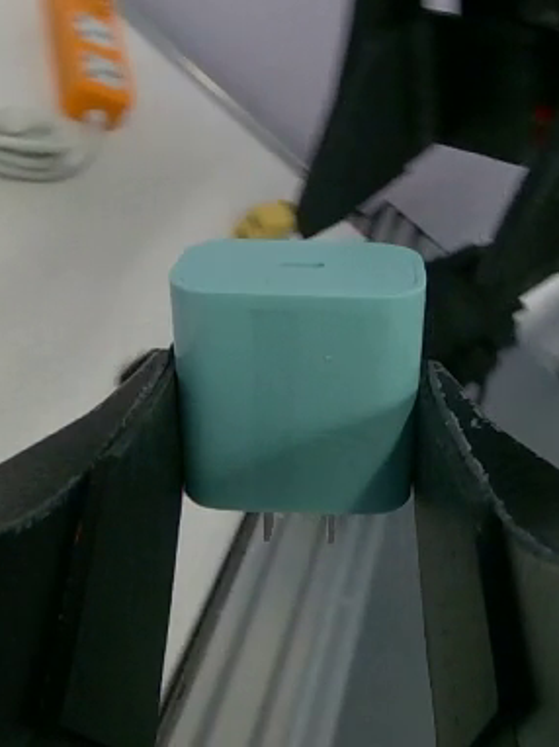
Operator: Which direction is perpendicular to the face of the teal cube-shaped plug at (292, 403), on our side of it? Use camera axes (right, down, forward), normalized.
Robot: x=-0.08, y=0.43, z=-0.90
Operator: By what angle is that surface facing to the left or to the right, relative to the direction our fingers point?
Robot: 0 deg
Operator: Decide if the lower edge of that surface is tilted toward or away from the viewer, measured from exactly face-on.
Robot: away from the viewer
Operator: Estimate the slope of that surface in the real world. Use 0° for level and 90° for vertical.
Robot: 72 deg
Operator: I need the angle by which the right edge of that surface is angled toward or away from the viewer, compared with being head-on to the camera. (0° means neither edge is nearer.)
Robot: 4 deg toward the viewer
